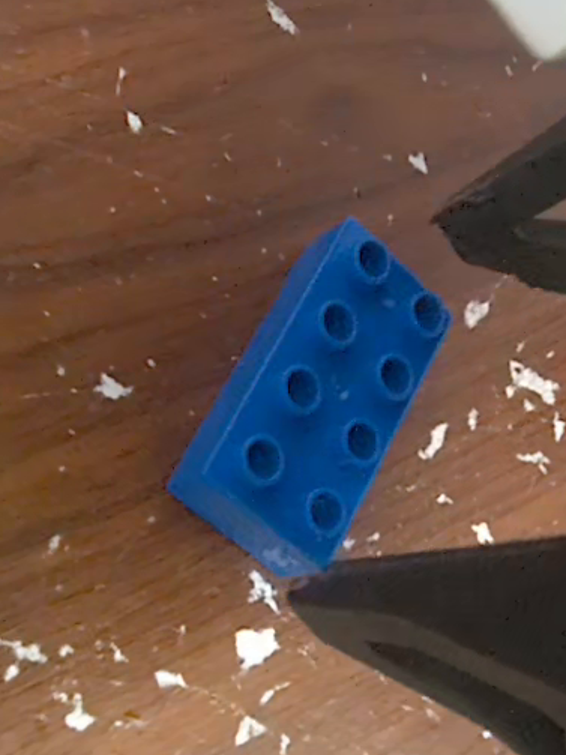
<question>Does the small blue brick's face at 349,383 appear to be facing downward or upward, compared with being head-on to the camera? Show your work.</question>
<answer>Normal (right, down, forward): [0.45, -0.17, -0.88]
Result: upward</answer>
